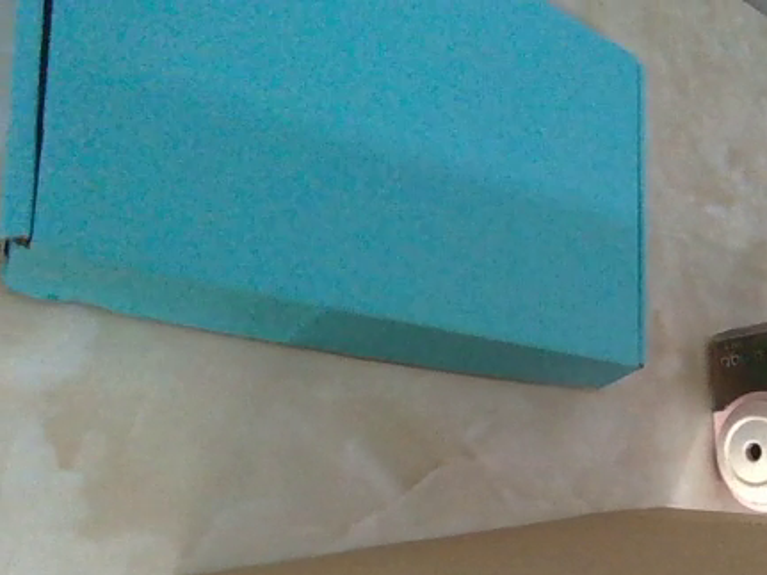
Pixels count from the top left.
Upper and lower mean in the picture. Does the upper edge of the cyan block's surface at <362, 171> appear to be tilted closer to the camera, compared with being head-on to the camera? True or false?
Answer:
False
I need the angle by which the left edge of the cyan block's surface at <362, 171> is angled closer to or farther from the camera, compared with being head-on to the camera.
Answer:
Closer to the camera by 27°
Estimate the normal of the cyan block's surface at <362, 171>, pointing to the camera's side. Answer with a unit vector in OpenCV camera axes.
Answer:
x=0.45, y=-0.22, z=-0.87
